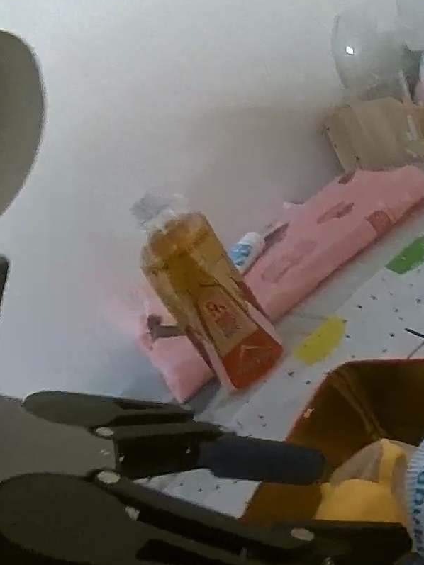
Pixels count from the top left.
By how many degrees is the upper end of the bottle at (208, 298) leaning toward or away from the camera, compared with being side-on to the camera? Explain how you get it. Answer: Ends: upper (160, 217); lower (261, 378)
Axis, lower to upper (right, down, forward): x=-0.54, y=-0.82, z=-0.19
Result: 12 deg toward the camera
